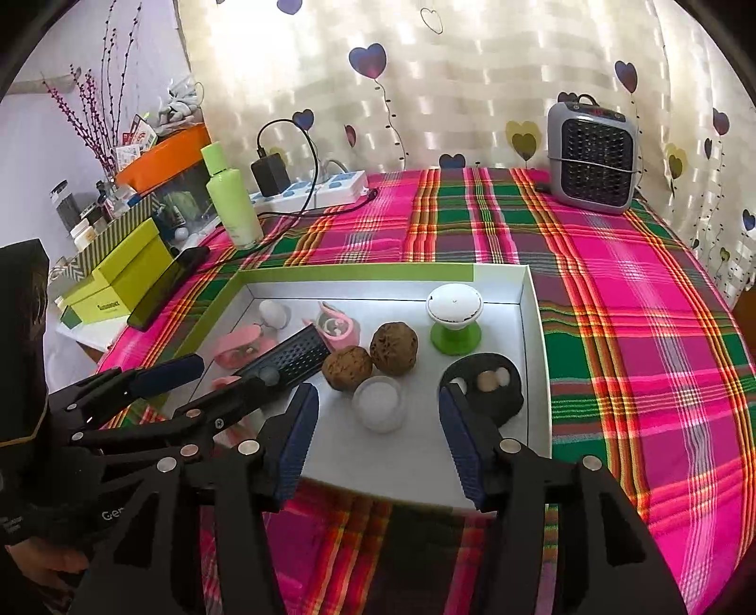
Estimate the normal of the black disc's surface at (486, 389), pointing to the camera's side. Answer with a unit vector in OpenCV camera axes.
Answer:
[-0.14, -0.44, -0.89]
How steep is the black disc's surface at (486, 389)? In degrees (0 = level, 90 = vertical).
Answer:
21 degrees.
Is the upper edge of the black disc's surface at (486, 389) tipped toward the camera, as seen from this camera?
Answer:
No.
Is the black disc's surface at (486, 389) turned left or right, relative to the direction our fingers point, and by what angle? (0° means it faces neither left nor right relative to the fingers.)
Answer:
11 degrees left.
